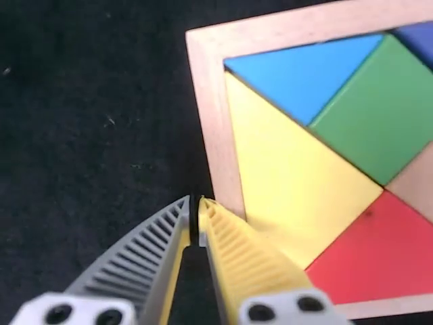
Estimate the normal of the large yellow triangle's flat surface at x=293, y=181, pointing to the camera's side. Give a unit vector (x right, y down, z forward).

[-0.03, 0.29, -0.96]

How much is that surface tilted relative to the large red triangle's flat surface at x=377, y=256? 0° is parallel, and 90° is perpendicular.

3°.

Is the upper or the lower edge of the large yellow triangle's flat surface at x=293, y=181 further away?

Lower.

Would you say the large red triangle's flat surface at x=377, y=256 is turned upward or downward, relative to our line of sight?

Down.

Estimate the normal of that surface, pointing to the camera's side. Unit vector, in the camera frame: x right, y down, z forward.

[0.04, 0.29, -0.96]

